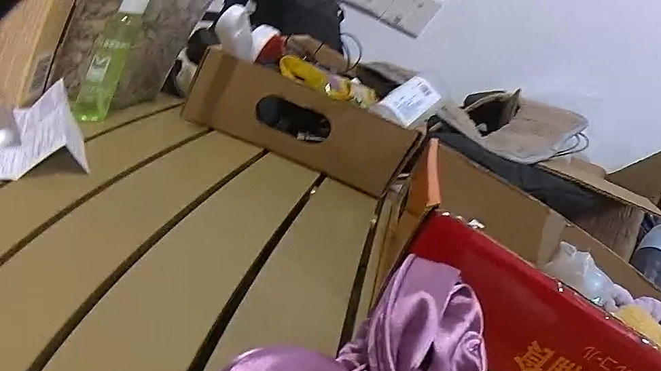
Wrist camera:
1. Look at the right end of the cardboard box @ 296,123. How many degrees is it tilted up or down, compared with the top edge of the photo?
Down by 24 degrees.
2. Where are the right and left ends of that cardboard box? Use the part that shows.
401,175 and 190,79
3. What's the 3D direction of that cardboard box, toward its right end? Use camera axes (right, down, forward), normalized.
[0.88, 0.47, -0.01]
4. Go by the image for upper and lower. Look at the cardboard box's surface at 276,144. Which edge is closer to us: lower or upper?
The upper edge.
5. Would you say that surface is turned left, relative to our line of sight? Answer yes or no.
Yes.
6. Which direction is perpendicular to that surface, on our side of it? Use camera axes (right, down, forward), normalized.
[-0.17, 0.29, -0.94]
